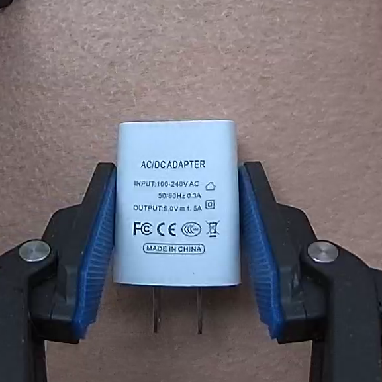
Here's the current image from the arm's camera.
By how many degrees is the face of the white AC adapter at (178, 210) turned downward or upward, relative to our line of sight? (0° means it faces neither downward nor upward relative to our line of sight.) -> 3 deg up
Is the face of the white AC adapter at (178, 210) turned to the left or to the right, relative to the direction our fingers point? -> Left
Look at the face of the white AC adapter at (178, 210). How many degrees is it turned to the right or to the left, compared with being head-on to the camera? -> 8 deg left
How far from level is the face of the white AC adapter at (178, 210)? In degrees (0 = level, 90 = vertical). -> 4 deg
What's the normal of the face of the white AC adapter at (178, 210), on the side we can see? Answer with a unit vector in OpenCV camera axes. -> x=-0.11, y=-0.10, z=-0.99
